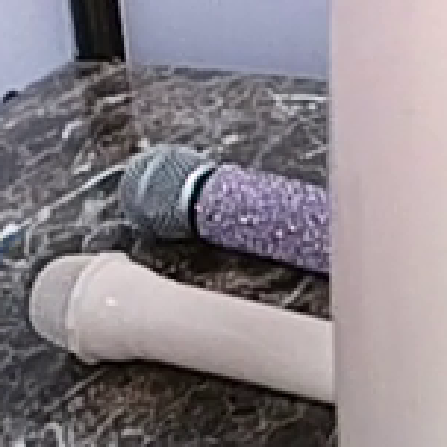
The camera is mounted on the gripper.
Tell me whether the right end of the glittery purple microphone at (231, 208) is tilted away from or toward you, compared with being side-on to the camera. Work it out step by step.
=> Ends: right (339, 237); left (121, 182)
Axis, left to right (right, down, forward): [0.84, 0.24, -0.49]
Result: toward me
